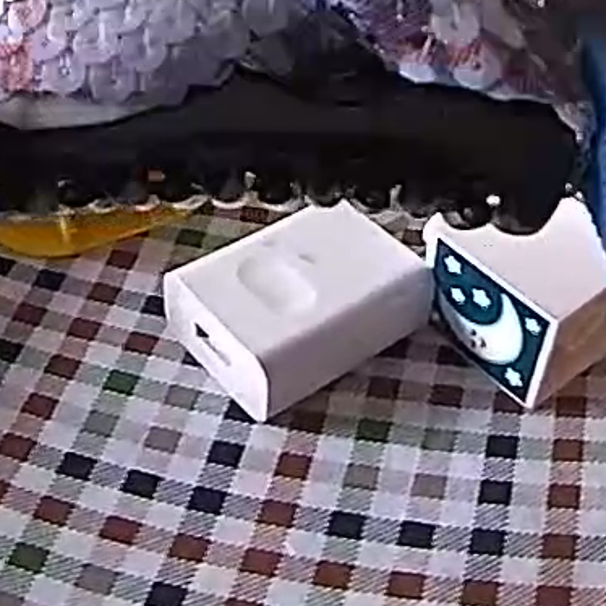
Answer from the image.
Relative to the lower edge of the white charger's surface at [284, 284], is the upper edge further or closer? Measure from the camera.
Further.
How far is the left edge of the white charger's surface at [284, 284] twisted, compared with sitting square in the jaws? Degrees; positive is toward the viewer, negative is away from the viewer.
1
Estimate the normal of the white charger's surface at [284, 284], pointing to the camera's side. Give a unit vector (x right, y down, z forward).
x=0.05, y=-0.65, z=-0.76
